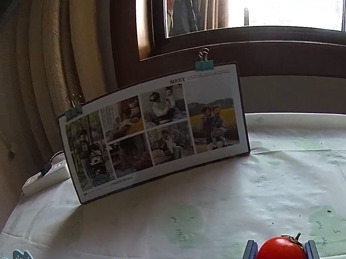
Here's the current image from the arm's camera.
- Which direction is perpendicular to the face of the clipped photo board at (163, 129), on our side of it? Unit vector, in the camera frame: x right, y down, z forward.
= [-0.05, 0.05, -1.00]
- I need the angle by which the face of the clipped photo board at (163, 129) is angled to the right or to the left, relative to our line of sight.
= left by 5 degrees
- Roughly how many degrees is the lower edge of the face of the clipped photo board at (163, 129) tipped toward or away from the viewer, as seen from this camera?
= away by 3 degrees
